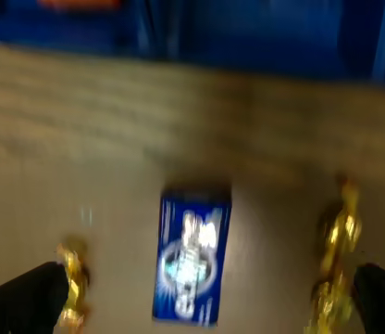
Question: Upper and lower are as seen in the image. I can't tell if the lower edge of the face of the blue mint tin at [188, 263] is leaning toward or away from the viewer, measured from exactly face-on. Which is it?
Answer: away

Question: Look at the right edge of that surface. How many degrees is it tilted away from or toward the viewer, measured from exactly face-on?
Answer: 4° toward

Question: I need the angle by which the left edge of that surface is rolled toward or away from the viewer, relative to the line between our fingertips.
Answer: 1° toward

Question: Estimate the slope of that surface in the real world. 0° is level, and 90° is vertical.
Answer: 1°

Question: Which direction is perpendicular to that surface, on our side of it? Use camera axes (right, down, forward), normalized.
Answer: x=-0.06, y=0.15, z=-0.99

